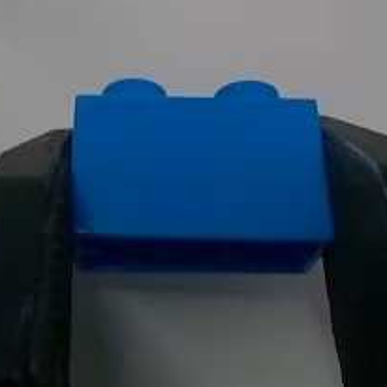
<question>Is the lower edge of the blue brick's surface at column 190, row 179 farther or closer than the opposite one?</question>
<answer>closer</answer>
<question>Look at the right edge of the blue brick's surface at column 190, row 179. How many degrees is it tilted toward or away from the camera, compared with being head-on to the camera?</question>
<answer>away by 5°</answer>
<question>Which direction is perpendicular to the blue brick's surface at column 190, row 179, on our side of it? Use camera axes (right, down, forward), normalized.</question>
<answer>[0.09, -0.31, -0.95]</answer>
